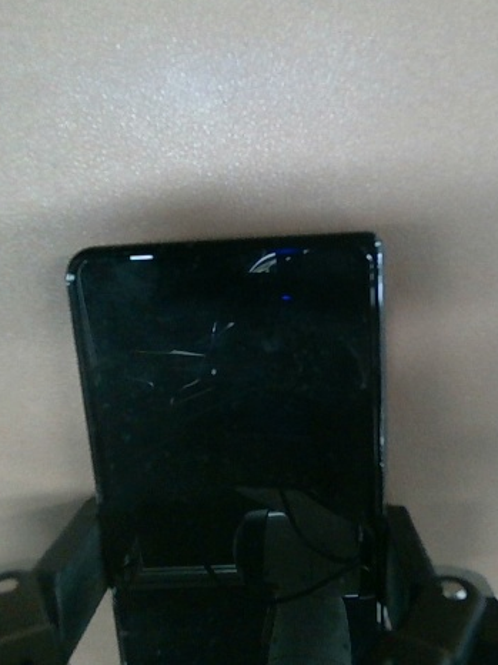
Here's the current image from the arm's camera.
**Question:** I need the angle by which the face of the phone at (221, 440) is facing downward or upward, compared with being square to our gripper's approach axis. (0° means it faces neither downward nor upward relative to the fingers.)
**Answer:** 5 deg down

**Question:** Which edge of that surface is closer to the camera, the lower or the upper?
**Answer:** upper

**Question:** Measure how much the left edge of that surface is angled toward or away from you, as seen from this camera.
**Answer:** 8 deg away

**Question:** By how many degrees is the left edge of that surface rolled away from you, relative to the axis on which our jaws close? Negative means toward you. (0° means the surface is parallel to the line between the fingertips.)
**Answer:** 1

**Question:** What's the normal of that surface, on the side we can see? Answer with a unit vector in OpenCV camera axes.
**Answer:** [-0.08, 0.22, -0.97]

